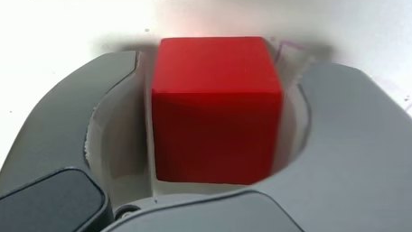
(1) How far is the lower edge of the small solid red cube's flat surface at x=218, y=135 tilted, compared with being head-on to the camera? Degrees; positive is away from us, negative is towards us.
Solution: 38
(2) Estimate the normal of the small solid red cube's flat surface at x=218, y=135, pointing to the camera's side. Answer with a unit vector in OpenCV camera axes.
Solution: x=-0.01, y=0.57, z=-0.82
